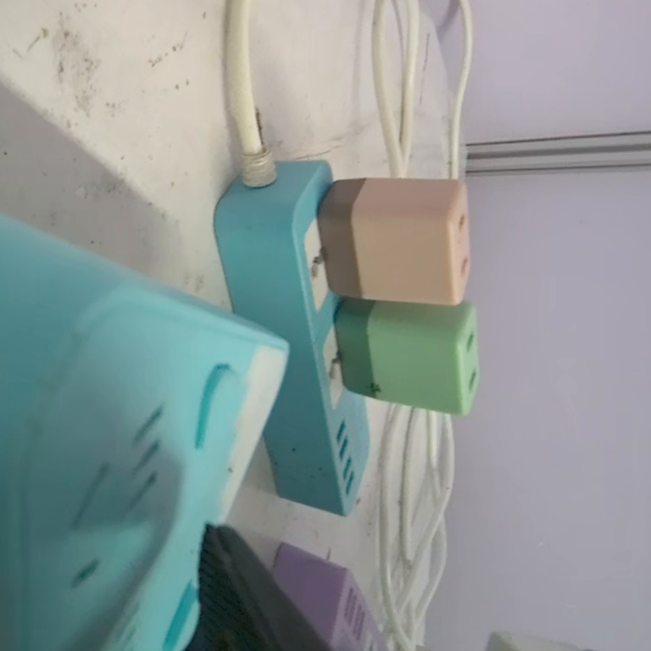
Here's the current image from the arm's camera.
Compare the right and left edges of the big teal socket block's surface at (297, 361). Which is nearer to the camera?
The right edge

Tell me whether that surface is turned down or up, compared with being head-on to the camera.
Down

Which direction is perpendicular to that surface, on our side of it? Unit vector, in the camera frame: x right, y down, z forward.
x=-0.25, y=0.62, z=-0.74

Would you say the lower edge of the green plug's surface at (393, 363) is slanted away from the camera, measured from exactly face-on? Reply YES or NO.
YES

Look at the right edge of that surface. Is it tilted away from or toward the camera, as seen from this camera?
Toward the camera

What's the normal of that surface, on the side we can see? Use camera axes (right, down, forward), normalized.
x=-0.34, y=0.58, z=-0.74

